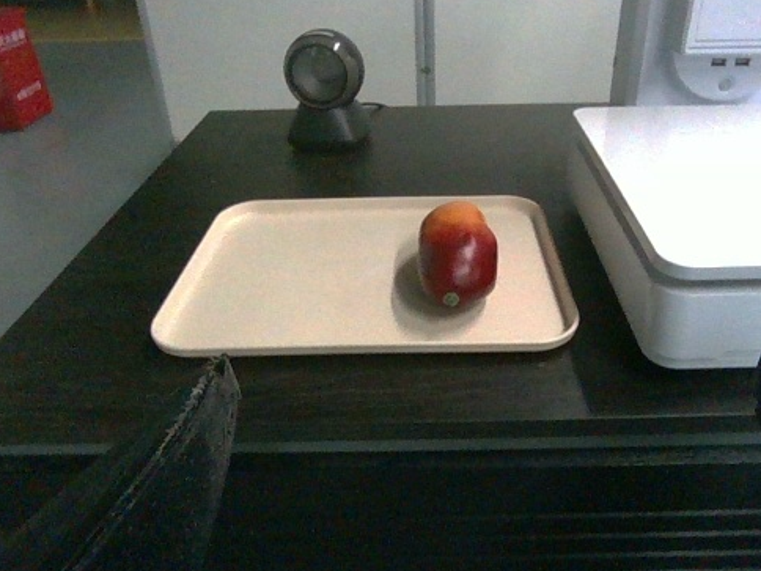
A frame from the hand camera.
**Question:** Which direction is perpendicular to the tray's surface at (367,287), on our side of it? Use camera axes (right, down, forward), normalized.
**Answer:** (-0.08, -0.82, -0.56)

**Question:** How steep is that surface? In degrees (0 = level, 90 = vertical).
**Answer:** 0°.

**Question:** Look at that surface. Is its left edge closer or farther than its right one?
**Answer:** Farther.

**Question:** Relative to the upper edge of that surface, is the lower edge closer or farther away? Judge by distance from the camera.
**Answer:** Closer.

